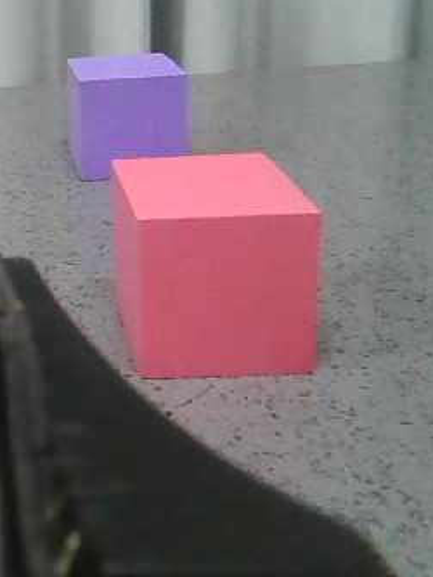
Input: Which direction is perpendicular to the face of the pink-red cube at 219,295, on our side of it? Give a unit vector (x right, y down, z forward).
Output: x=0.21, y=0.48, z=-0.85
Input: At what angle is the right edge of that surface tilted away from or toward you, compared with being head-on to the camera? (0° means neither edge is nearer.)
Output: Away by 14 deg.
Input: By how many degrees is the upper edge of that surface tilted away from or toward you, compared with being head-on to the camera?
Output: Toward by 30 deg.
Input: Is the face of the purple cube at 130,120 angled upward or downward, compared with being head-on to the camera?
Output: Down.
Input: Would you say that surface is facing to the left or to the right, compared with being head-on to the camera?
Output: Right.
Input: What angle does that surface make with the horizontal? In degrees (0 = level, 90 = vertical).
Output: 88 deg.
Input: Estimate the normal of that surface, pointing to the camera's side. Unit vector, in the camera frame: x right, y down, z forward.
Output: x=0.29, y=0.48, z=-0.83
